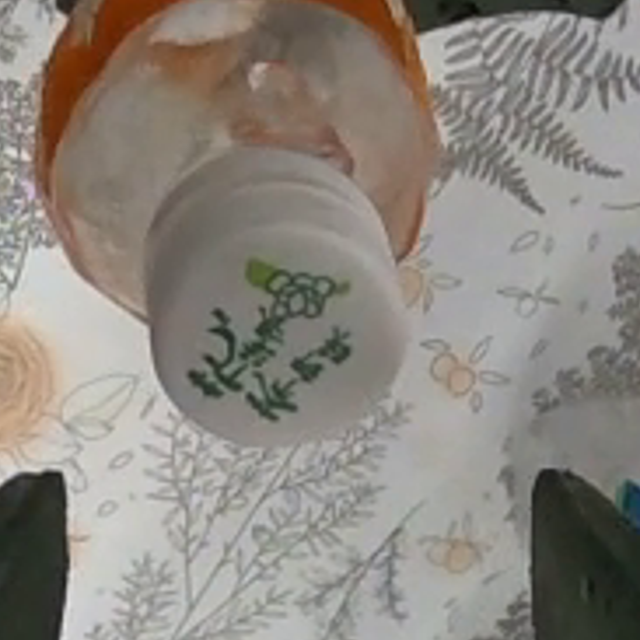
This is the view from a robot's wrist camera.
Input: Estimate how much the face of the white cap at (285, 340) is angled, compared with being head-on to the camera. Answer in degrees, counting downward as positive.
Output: 33
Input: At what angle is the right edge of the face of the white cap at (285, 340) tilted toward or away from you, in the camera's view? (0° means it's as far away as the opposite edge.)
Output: Away by 3°.
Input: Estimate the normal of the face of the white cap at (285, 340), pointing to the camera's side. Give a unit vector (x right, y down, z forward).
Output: (0.07, 0.53, -0.85)
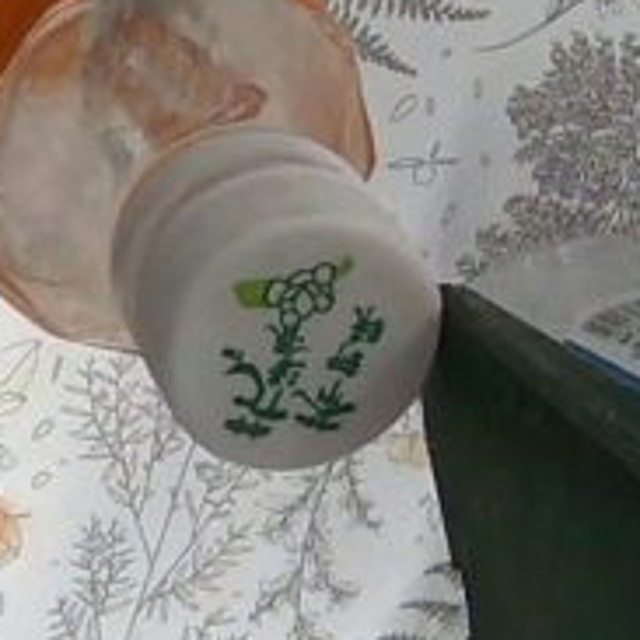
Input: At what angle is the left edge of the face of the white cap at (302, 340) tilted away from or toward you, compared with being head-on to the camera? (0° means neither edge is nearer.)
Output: Toward by 21°.
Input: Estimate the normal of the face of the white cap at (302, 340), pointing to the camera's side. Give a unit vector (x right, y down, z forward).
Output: (0.33, 0.44, -0.84)
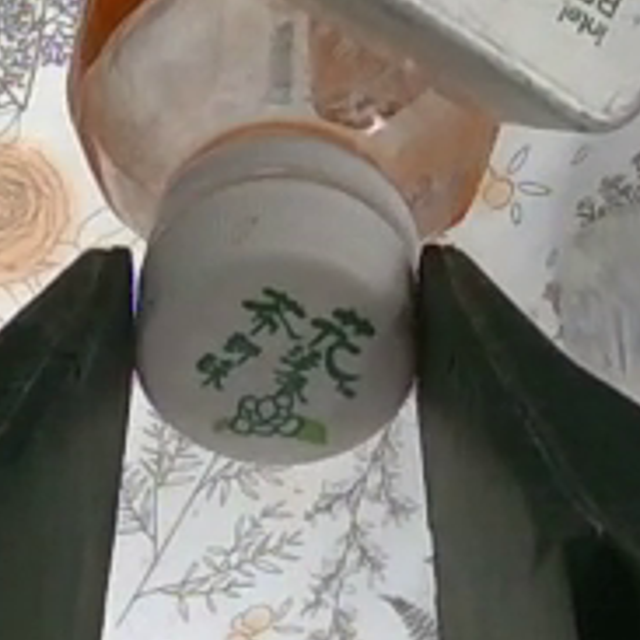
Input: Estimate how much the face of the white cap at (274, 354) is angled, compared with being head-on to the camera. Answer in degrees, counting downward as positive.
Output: 32
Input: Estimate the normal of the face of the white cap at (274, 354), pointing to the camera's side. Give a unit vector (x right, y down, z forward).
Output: (0.03, 0.51, -0.86)
